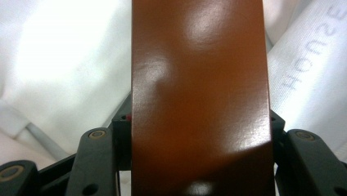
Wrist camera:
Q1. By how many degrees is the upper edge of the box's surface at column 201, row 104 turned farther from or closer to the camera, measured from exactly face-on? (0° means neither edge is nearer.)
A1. 4° farther

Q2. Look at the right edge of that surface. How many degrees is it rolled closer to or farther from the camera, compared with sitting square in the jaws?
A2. 1° closer

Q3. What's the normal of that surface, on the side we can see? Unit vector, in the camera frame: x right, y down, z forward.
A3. x=-0.01, y=-0.11, z=-0.99

